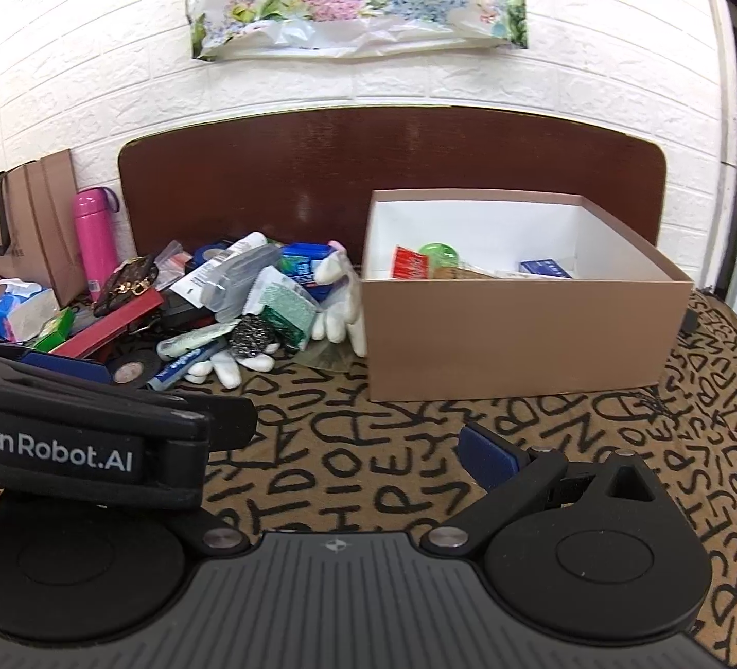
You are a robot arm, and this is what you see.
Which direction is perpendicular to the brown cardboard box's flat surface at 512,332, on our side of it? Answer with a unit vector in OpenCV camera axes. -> (-0.05, 0.60, -0.80)
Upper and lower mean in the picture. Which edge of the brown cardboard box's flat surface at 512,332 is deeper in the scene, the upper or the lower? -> Lower.
